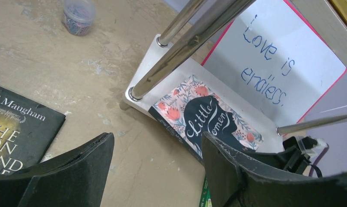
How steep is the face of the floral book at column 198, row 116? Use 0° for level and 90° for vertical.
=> 16°.
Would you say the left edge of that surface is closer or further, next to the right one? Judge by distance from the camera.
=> Closer.
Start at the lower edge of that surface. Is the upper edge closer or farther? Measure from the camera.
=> Farther.
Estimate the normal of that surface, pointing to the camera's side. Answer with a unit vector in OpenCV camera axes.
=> [0.31, -0.46, -0.83]
